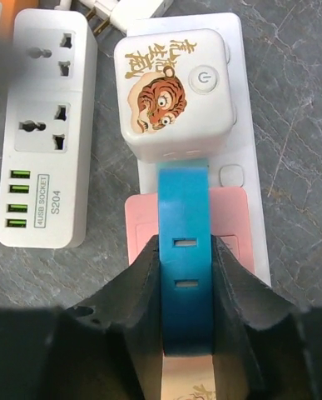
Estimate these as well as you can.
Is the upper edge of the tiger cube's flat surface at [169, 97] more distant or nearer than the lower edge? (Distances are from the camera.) more distant
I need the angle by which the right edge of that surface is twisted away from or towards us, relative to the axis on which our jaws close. 2 deg away from us
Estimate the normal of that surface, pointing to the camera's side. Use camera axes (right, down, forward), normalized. [-0.05, -0.08, -1.00]
